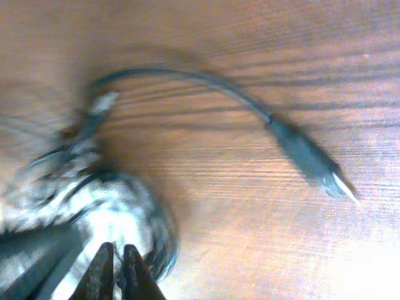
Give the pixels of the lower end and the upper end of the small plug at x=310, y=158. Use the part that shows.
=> x=356, y=205 and x=270, y=117
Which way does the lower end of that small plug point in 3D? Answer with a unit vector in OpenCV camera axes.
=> (0.67, 0.73, 0.12)
